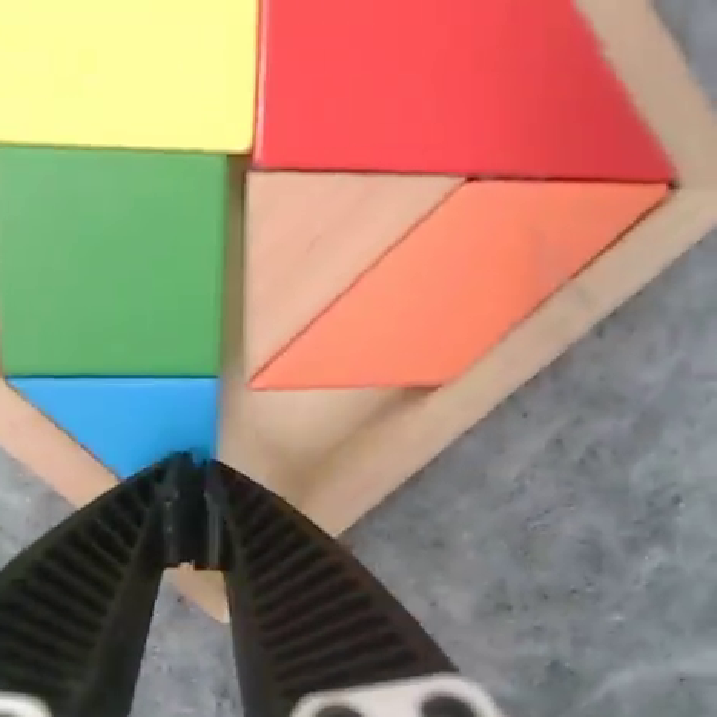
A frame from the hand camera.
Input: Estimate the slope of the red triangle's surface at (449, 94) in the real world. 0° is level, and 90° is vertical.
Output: 3 deg
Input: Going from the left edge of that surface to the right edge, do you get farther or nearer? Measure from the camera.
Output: farther
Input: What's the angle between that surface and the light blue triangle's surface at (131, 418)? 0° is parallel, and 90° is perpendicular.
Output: 3 deg
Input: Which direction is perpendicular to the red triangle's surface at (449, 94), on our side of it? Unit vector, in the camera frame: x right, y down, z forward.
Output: (0.29, 0.34, -0.90)
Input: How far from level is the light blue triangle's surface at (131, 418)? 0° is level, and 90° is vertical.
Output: 4 deg
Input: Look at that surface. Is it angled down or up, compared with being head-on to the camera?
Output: down
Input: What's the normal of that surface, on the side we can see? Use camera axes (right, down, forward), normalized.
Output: (0.25, 0.37, -0.89)
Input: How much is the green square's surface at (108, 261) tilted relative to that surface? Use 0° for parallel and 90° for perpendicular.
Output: 2 deg
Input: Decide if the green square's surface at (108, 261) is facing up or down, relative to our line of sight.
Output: down
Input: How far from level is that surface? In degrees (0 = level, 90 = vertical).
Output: 3 deg
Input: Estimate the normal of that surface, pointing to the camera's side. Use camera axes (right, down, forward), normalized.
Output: (0.24, 0.35, -0.91)
